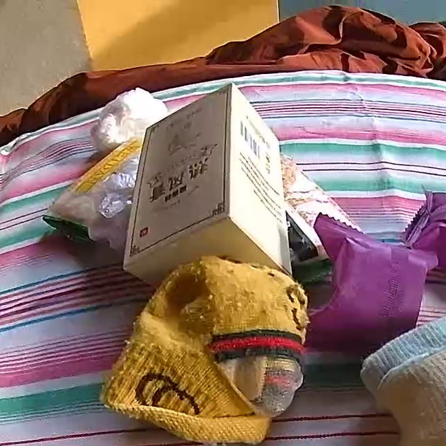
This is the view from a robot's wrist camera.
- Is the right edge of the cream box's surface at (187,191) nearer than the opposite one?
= Yes.
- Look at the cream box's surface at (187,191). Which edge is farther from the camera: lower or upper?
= The upper edge.
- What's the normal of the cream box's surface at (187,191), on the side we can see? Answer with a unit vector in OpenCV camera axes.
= (-0.55, -0.52, -0.65)
